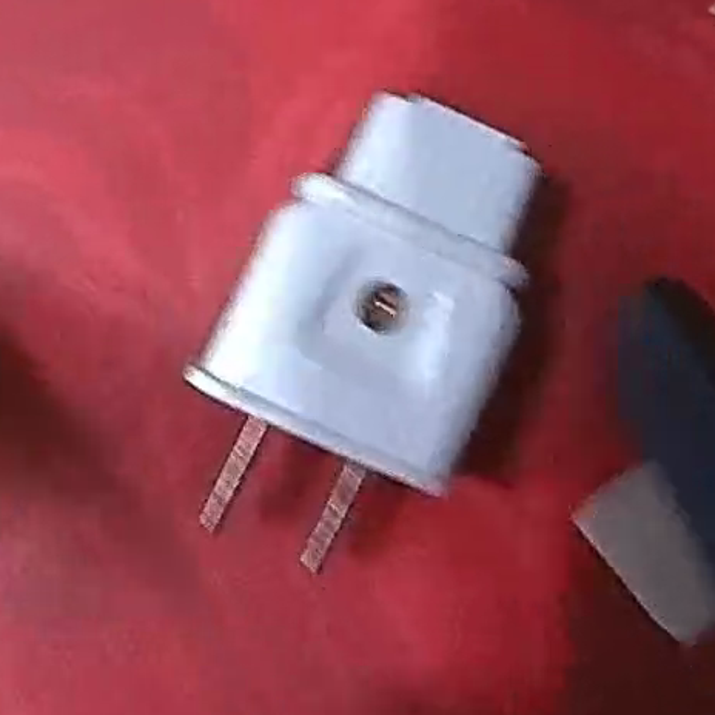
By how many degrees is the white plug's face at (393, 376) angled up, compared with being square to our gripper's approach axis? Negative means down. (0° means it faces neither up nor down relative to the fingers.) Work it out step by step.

Normal (right, down, forward): x=0.12, y=0.06, z=-0.99
Fingers: x=-0.09, y=-0.56, z=0.82
Result: 31

